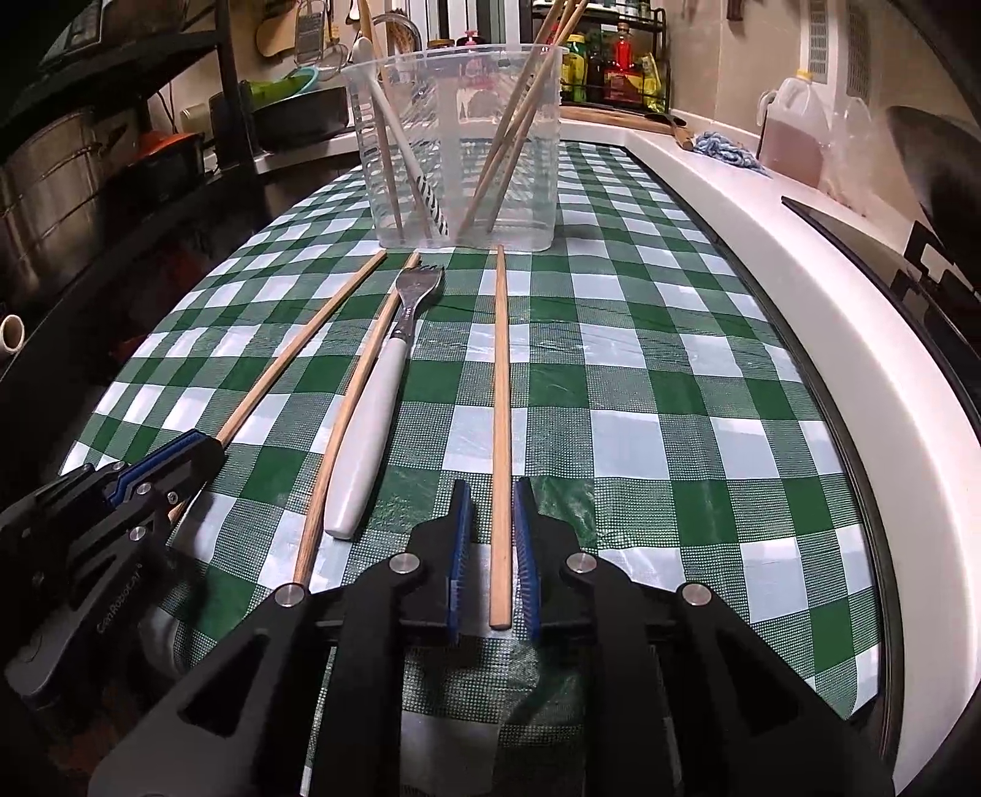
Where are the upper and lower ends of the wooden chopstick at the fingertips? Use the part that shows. x=500, y=245 and x=500, y=629
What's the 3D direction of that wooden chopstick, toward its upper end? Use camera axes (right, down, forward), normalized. x=0.02, y=-0.73, z=0.68
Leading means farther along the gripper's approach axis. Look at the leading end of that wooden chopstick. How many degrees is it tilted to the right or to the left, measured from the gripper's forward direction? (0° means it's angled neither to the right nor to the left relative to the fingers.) 1 degree to the right
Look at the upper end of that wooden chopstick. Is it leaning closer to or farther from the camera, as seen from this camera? farther from the camera
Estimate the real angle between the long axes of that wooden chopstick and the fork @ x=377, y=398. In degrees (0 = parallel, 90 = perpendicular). 2 degrees
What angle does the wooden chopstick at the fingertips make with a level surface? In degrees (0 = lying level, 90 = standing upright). 1 degree
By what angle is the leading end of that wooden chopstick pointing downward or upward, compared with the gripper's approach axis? 33 degrees upward
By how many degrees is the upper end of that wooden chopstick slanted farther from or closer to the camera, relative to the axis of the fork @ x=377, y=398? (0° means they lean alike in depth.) 1 degree farther from the camera
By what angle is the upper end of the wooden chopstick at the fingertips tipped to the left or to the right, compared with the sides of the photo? 0 degrees
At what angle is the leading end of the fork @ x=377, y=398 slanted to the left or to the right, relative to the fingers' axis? 4 degrees to the right
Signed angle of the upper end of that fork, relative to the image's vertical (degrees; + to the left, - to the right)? -18
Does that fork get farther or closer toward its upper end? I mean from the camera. farther
